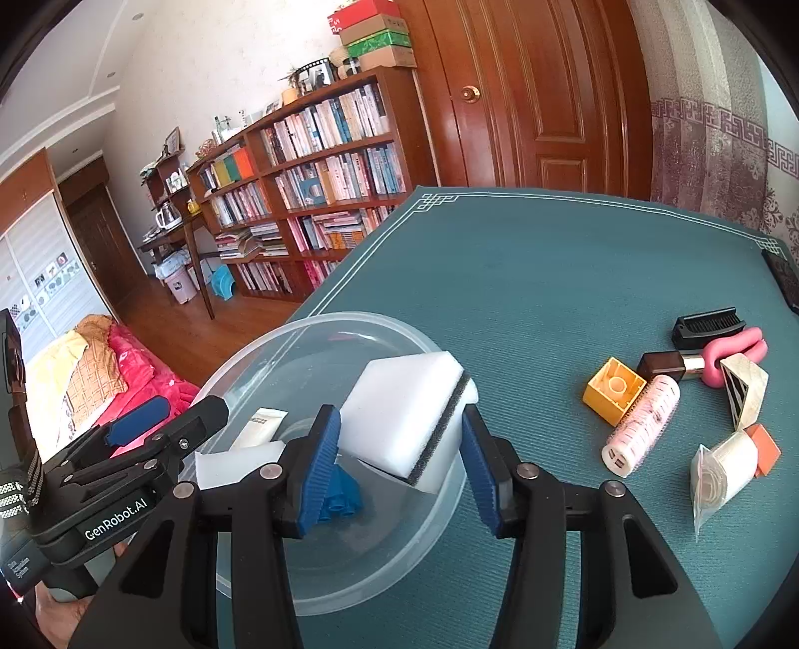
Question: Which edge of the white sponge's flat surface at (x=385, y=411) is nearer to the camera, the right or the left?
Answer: Right.

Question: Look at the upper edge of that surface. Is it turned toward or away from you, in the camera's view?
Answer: Away.

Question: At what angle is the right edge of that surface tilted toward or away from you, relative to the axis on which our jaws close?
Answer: Toward by 35 degrees.

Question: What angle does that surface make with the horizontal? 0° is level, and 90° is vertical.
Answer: 20 degrees.

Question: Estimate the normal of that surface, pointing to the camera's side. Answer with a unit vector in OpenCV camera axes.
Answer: x=-0.55, y=-0.63, z=-0.54

